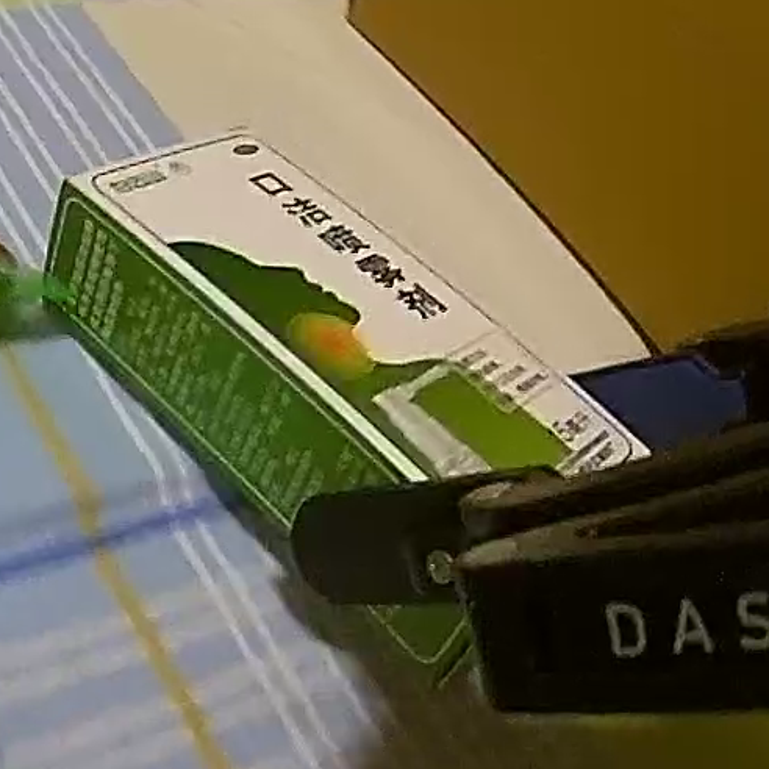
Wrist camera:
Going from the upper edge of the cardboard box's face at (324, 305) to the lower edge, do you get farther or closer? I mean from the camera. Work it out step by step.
Normal (right, down, forward): x=0.31, y=-0.72, z=-0.62
Result: closer

